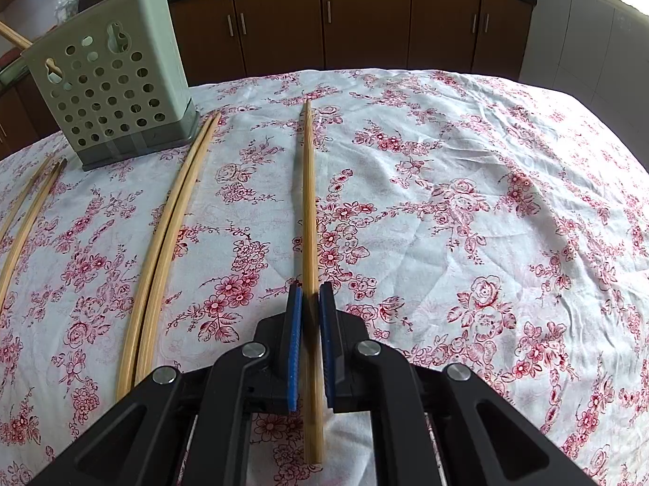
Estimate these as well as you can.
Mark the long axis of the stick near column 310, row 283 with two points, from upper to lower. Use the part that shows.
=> column 308, row 99 and column 314, row 464
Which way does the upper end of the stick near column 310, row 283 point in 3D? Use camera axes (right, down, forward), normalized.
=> x=-0.04, y=-0.81, z=0.59
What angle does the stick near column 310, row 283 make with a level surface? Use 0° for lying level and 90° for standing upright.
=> 0°
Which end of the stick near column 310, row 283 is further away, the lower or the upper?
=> Upper
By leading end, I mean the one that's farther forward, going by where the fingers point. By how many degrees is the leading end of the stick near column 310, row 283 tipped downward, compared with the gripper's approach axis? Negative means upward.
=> -35
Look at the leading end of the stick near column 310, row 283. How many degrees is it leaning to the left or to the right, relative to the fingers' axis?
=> Left by 1°
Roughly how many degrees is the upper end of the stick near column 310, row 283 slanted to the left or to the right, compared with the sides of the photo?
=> Left by 1°
